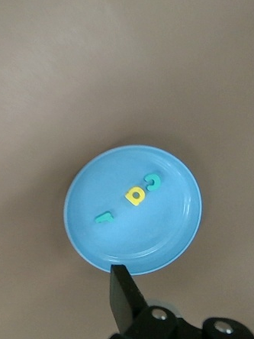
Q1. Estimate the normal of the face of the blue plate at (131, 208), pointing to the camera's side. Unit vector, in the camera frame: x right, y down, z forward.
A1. [0.24, 0.22, -0.95]

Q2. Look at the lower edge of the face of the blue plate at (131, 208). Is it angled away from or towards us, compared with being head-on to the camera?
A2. away from us

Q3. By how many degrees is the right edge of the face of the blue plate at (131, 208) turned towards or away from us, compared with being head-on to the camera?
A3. away from us by 15°

